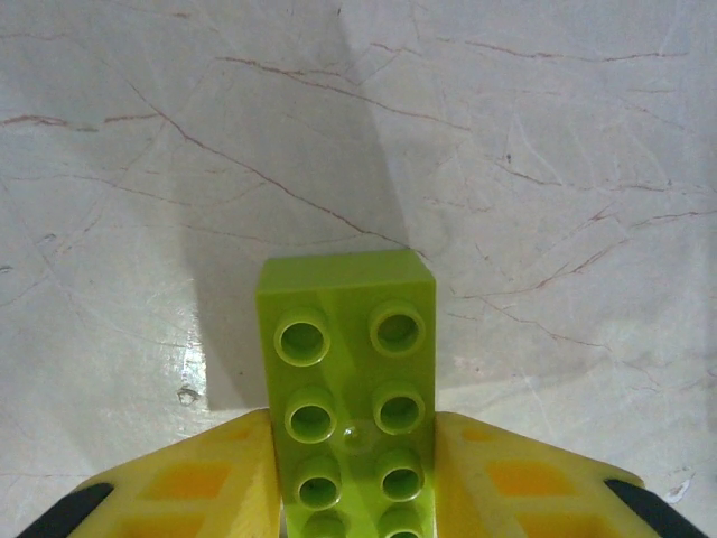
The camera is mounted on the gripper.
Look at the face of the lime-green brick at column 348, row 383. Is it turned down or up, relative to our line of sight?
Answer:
Down
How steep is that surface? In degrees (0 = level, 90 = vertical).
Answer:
3 deg
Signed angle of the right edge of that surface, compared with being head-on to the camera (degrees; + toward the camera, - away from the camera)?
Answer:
-4
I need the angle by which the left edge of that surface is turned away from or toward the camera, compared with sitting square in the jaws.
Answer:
4 deg toward
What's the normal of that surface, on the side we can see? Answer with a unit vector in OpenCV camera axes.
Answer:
x=0.09, y=0.27, z=-0.96
